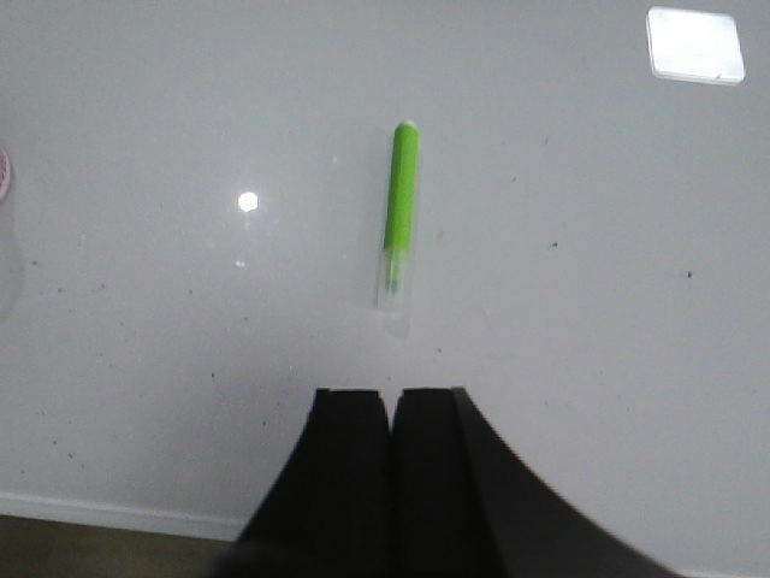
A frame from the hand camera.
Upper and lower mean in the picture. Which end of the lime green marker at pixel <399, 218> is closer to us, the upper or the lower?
The lower end

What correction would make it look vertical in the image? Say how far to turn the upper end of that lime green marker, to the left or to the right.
Turn it to the left by 5°

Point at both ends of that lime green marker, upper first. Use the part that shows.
<408, 121> and <391, 310>

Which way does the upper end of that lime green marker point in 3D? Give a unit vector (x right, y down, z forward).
(0.09, -0.95, 0.29)

